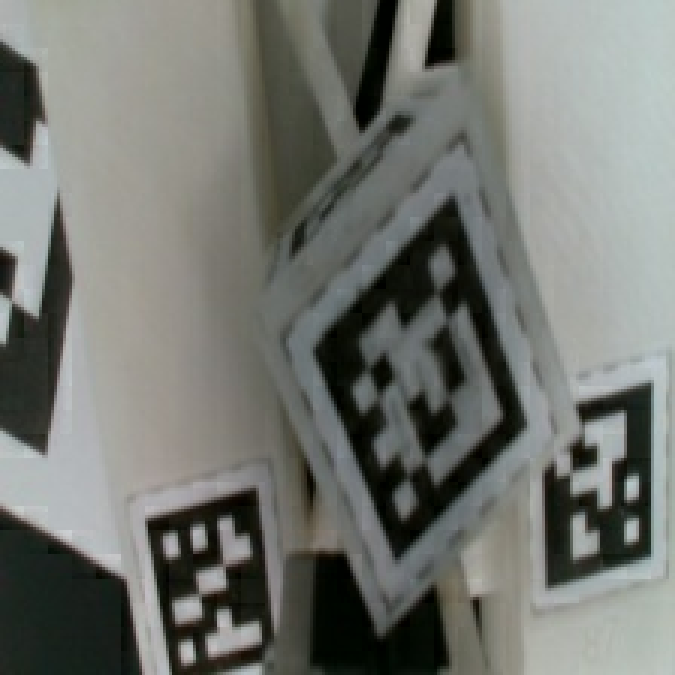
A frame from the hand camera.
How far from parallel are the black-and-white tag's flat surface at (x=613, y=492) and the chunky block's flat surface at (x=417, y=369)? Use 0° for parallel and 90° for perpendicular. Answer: 1°
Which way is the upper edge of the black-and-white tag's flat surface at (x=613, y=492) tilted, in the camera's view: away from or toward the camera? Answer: toward
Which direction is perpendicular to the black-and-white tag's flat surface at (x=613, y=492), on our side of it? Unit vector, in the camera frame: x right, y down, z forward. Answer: [0.00, 0.24, -0.97]
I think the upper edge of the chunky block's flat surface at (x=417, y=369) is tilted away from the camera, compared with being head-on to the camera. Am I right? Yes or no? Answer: no
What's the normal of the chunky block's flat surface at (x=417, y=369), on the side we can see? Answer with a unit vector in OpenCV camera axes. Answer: [0.03, 0.24, -0.97]
